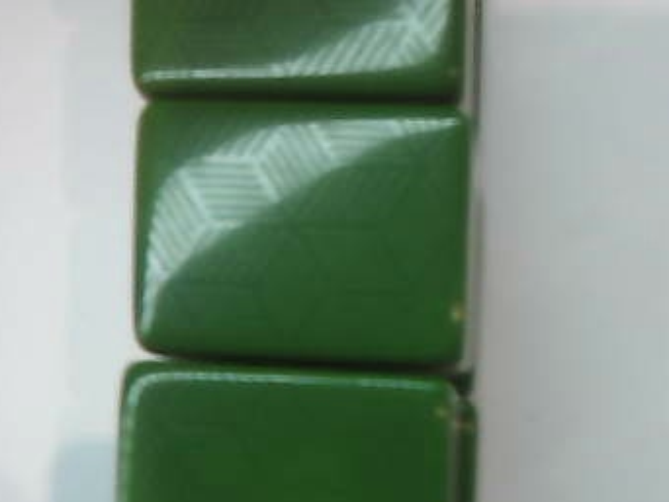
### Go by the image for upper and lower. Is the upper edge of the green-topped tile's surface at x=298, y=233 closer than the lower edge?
No.

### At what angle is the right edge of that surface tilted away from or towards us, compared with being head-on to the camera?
14 degrees towards.

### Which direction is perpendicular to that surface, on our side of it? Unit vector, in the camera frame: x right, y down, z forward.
(-0.20, -0.23, -0.95)

